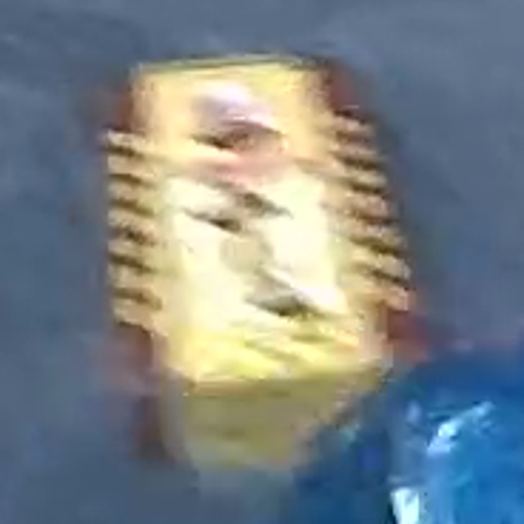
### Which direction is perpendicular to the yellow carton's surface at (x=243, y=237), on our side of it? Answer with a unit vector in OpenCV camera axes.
x=-0.05, y=-0.82, z=-0.57

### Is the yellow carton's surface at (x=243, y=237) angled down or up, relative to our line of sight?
up

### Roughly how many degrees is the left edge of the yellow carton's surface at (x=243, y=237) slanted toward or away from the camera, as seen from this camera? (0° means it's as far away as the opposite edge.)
away from the camera by 6°

